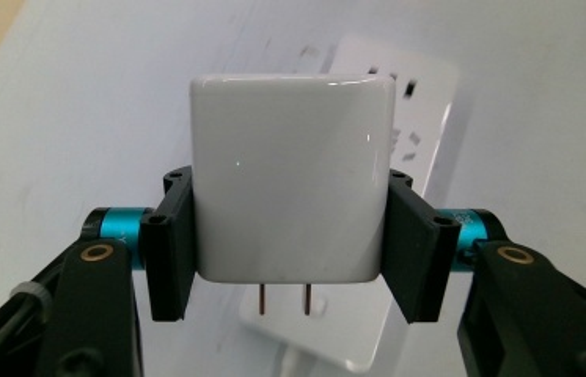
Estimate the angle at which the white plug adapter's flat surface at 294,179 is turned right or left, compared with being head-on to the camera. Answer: right by 6 degrees
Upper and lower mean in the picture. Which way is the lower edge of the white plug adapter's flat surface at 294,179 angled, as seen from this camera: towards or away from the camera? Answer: away
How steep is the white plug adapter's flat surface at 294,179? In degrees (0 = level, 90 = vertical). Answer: 25 degrees
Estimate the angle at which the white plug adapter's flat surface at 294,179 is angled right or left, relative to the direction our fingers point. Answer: left by 1 degree
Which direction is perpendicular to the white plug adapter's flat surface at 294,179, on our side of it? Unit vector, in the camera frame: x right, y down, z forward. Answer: [0.09, 0.21, -0.97]
